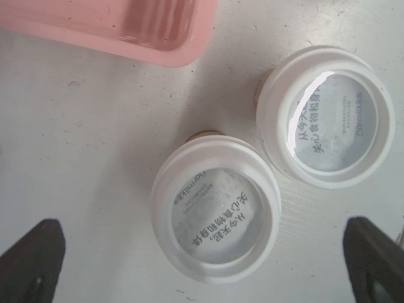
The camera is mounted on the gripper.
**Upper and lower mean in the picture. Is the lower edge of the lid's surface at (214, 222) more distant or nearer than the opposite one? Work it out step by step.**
Normal (right, down, forward): x=0.07, y=0.32, z=-0.94
Result: More distant.

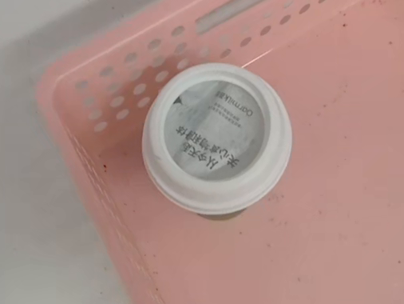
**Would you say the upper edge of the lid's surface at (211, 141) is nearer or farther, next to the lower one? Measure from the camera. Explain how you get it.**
Normal (right, down, forward): x=-0.05, y=-0.35, z=-0.94
Result: Farther.

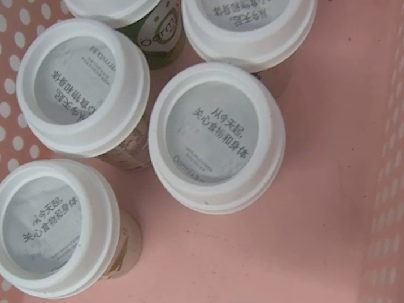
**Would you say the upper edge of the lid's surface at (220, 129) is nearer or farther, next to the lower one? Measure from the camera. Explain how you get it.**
Normal (right, down, forward): x=-0.21, y=-0.24, z=-0.95
Result: Farther.

